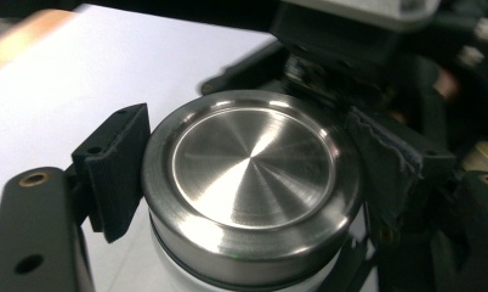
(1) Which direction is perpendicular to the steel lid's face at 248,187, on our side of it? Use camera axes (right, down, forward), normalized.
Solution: [0.04, -0.62, -0.79]
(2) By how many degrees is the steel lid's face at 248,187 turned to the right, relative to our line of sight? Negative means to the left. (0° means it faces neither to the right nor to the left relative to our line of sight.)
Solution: 4
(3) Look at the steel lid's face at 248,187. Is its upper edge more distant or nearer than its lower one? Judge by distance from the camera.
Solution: more distant
